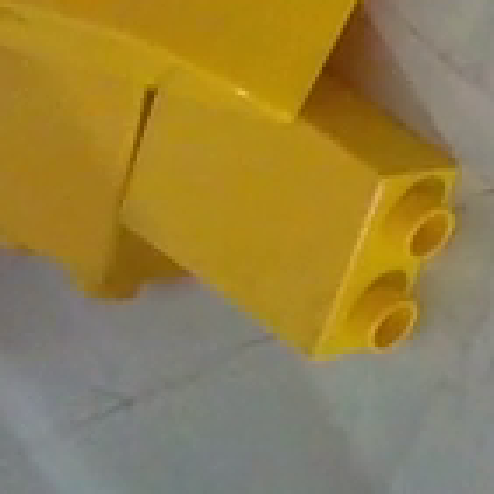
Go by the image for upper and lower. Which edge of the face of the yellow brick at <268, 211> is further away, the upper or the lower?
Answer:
Lower.
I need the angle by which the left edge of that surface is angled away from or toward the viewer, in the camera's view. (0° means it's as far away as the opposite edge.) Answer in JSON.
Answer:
{"direction": "away", "degrees": 45}
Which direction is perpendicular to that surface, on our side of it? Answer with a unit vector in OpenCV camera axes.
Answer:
(-0.71, 0.17, -0.68)
